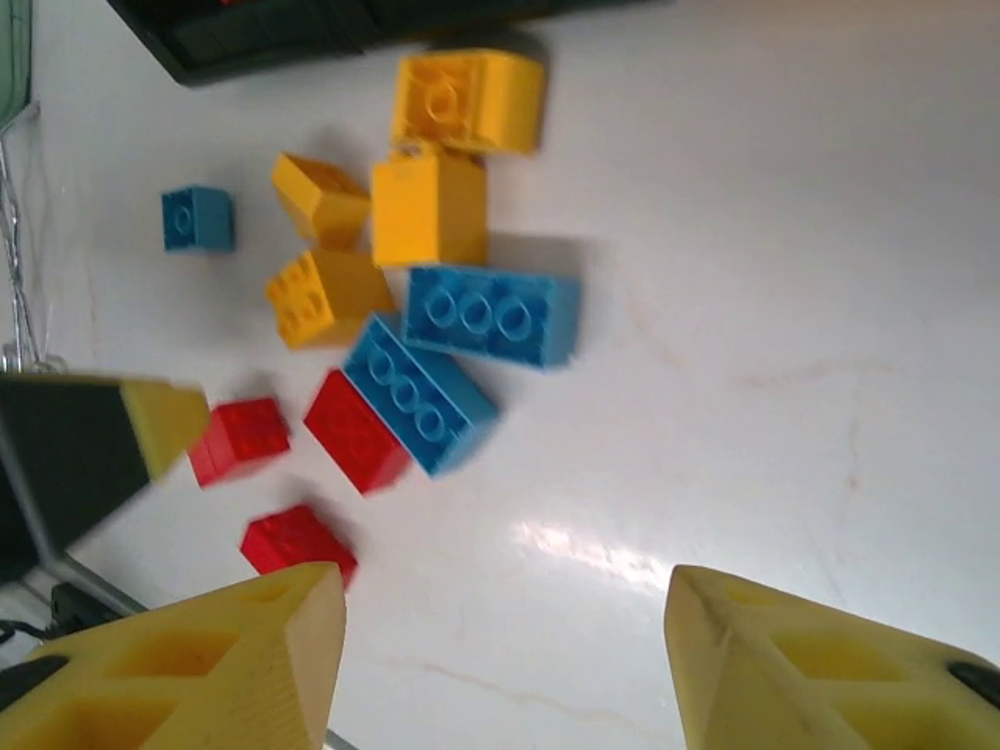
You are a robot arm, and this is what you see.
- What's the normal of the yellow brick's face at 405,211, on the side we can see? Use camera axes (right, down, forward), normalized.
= x=-0.54, y=0.09, z=-0.84
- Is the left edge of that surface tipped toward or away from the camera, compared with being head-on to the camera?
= away
